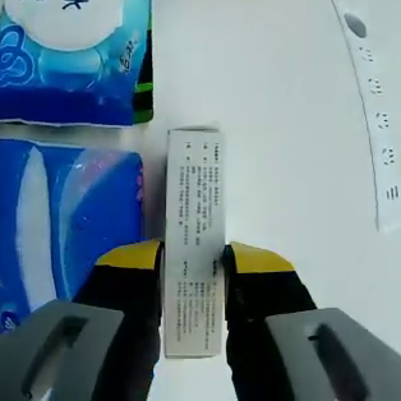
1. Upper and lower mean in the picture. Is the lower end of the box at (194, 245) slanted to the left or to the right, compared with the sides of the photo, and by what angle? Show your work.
Ends: lower (189, 358); upper (199, 130)
Result: left by 3°
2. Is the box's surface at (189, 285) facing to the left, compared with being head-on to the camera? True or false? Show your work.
Normal (right, down, forward): (0.19, -0.13, -0.97)
Result: false
